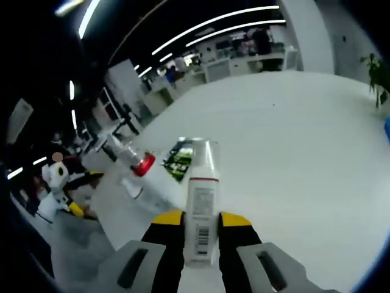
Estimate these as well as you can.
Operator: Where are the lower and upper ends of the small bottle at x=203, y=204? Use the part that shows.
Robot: x=199, y=266 and x=206, y=140
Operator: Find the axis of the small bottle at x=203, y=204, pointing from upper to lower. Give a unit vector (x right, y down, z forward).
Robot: [-0.08, 0.86, -0.50]
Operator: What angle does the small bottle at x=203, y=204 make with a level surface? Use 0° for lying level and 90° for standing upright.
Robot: 18°
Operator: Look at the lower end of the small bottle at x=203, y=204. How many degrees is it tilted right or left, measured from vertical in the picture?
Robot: 3° left
